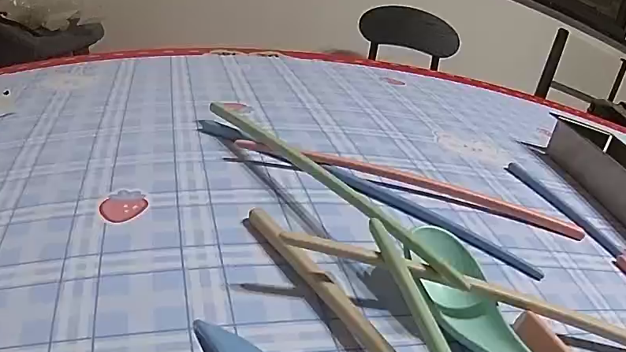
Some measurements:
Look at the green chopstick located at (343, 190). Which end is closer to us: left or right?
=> The right end
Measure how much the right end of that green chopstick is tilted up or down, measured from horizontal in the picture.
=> Down by 36 degrees
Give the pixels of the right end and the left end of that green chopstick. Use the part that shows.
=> (469, 288) and (210, 103)
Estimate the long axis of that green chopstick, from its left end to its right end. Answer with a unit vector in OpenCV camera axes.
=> x=0.53, y=0.39, z=-0.76
